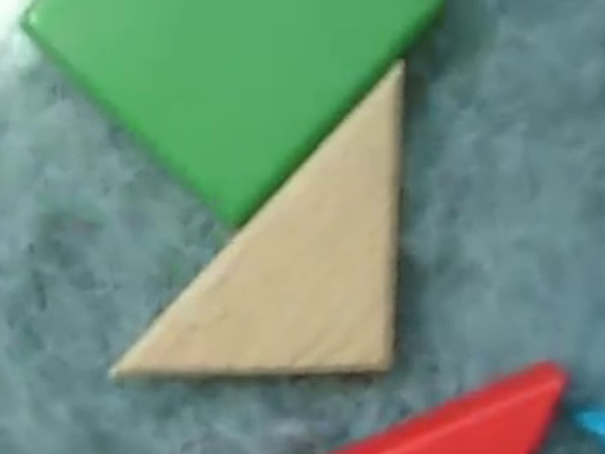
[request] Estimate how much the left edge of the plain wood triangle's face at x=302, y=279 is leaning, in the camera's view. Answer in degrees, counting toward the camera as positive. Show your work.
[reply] Normal (right, down, forward): [0.07, 0.00, -1.00]
Result: 4
